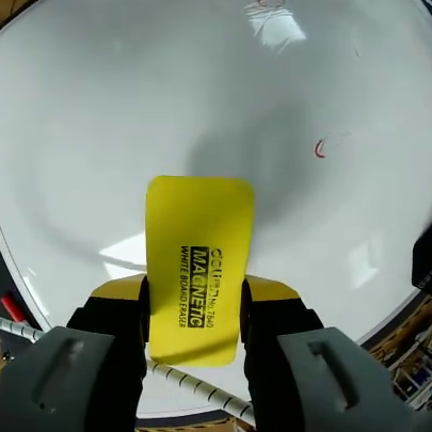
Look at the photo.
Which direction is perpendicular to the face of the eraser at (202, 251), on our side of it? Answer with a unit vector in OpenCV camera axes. x=0.09, y=0.07, z=-0.99
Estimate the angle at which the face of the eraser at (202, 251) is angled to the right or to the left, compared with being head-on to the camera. Right by 2°
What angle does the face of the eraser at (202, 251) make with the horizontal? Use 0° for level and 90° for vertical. 6°
